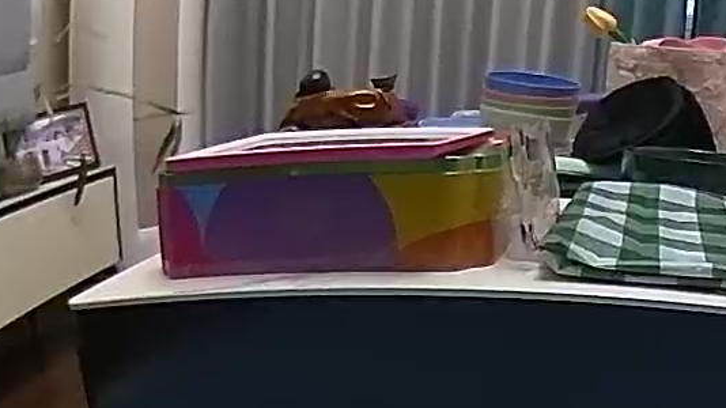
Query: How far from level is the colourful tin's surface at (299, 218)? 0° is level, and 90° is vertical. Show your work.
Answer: Normal (right, down, forward): (-0.33, 0.17, -0.93)
Up: (-0.04, -0.99, -0.15)
Result: 89 degrees
